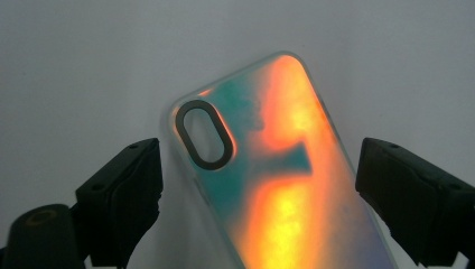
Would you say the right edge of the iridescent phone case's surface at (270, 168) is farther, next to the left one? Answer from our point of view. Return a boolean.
True
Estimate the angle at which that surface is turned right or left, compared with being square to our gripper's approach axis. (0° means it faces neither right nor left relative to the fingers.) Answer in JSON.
{"direction": "right", "degrees": 11}
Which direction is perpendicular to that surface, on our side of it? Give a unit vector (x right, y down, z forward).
x=0.18, y=0.01, z=-0.98
